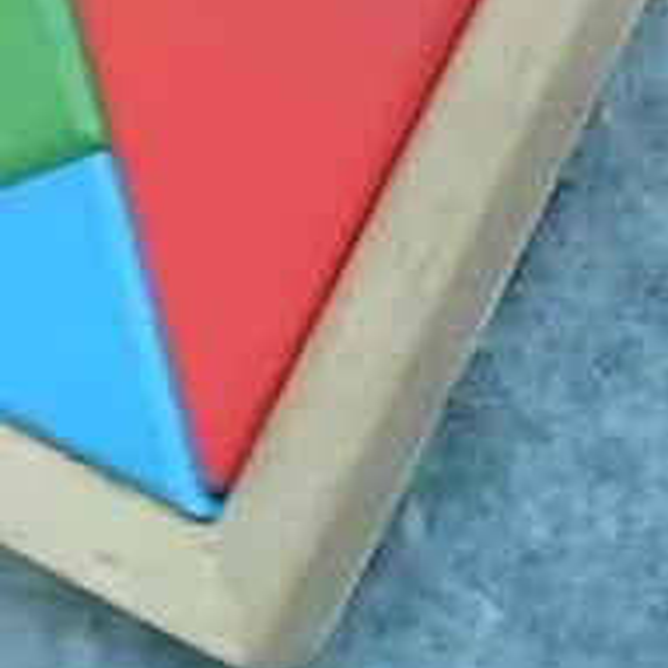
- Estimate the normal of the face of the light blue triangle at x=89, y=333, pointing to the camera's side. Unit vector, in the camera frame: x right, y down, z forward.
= [-0.52, -0.09, -0.85]
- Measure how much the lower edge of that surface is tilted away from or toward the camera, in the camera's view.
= 6° toward the camera
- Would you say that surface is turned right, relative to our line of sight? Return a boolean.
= false
